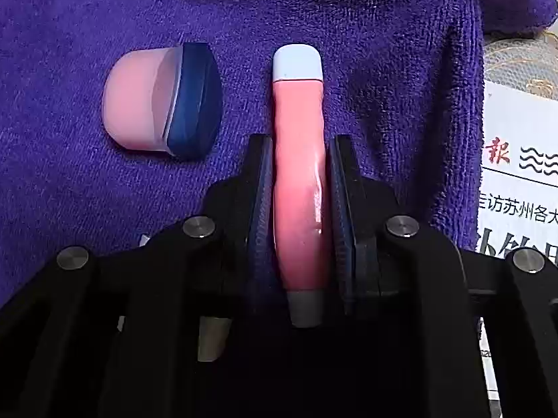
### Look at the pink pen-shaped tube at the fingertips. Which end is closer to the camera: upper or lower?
the lower end

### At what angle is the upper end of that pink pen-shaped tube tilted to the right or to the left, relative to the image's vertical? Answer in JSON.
{"direction": "left", "degrees": 2}

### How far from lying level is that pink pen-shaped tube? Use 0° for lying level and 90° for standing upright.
1 degree

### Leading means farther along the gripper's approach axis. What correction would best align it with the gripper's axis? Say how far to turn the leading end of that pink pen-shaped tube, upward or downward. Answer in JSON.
{"turn": "down", "degrees": 44}

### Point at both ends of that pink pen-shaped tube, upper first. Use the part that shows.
(295, 44) and (306, 326)

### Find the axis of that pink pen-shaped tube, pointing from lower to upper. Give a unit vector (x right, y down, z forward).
(-0.02, -0.99, 0.15)

